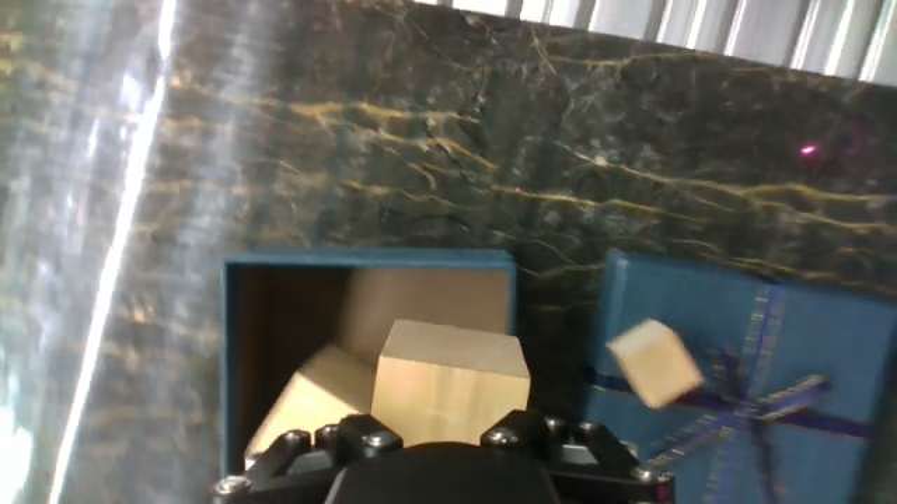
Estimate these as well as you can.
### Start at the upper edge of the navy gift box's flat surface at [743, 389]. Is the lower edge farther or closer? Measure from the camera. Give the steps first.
Normal (right, down, forward): (-0.06, 0.11, -0.99)
Result: farther

